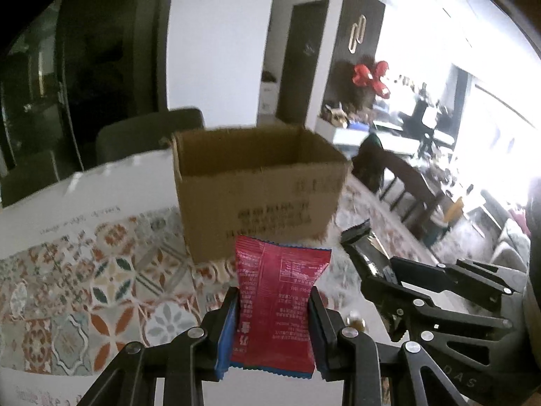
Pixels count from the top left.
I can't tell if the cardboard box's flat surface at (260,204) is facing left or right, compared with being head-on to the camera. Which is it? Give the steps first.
Normal (right, down, forward): [0.36, 0.63, -0.68]
Result: right
